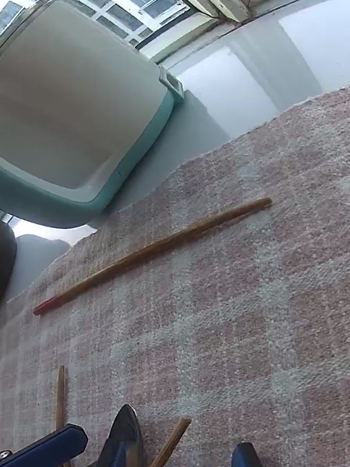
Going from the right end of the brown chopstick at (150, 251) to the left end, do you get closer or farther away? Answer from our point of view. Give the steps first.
Ends: left (34, 315); right (270, 198)
Axis, right to left (right, down, forward): (-0.76, 0.38, 0.52)
Result: Farther away.
